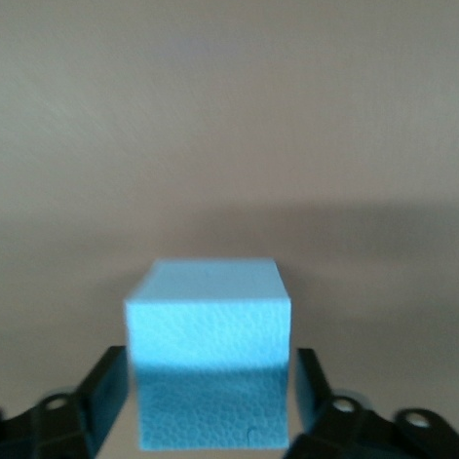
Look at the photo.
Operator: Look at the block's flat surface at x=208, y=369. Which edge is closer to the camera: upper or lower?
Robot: upper
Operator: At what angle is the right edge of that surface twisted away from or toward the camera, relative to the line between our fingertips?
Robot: 1 degree away
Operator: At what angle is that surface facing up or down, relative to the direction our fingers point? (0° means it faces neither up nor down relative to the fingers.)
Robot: 1 degree down
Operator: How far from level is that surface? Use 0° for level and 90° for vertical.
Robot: 2 degrees
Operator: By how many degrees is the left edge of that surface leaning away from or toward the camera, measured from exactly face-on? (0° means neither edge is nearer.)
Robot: 3 degrees away
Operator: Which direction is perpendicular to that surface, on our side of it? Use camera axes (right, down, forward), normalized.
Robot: x=0.00, y=0.13, z=-0.99
